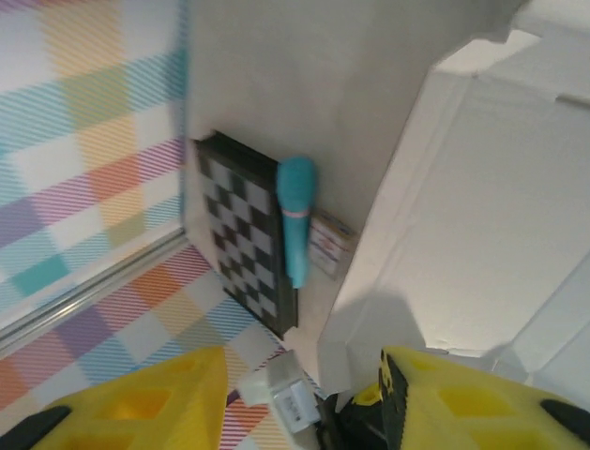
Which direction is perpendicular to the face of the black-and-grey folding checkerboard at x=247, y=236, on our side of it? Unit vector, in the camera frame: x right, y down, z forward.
[-0.69, 0.48, -0.54]
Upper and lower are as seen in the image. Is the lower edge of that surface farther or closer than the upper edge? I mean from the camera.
farther
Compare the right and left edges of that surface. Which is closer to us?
right
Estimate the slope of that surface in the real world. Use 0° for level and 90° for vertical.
0 degrees
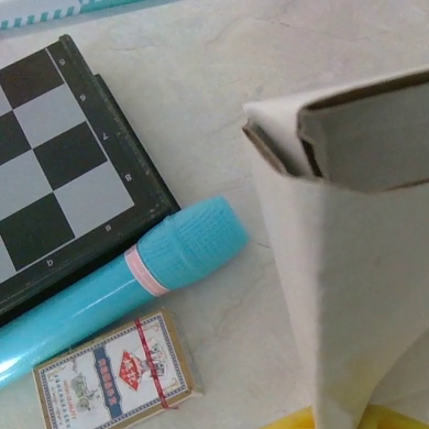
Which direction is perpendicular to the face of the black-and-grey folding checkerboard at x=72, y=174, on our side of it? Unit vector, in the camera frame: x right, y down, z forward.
[-0.31, -0.43, -0.85]
